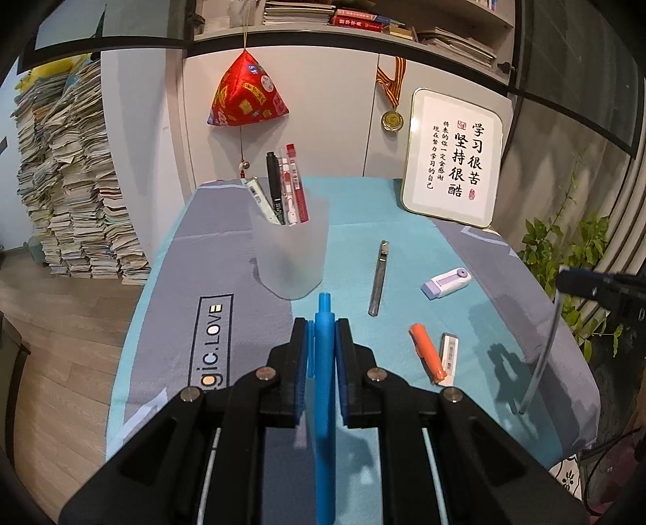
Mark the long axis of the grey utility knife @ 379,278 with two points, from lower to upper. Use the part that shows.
372,316 and 385,240
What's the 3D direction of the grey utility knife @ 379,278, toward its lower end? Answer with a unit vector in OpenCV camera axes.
(-0.28, 0.65, -0.70)
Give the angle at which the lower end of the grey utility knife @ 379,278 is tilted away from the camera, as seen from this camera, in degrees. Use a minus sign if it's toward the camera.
-46
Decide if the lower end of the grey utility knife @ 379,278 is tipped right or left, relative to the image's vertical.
Left.
